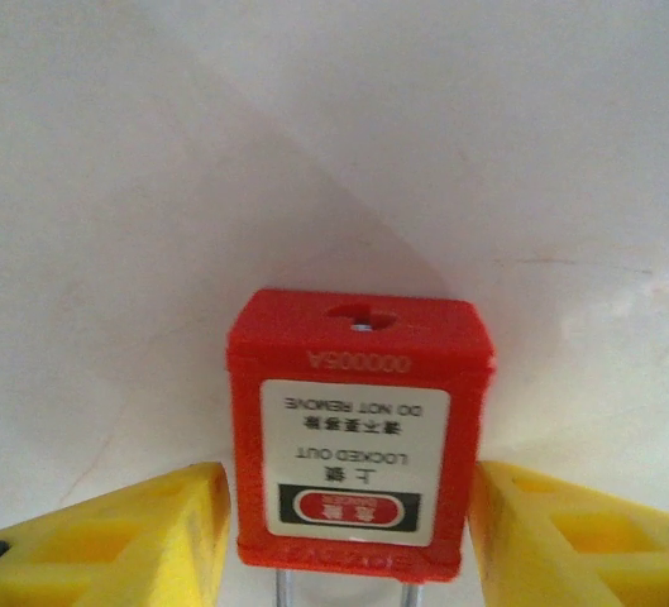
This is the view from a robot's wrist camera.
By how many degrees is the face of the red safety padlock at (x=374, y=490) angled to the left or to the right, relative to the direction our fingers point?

2° left

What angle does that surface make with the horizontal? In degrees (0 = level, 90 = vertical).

2°

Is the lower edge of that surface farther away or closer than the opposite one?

farther away

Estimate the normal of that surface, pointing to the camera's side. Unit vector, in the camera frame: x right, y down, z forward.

x=-0.06, y=0.40, z=-0.91

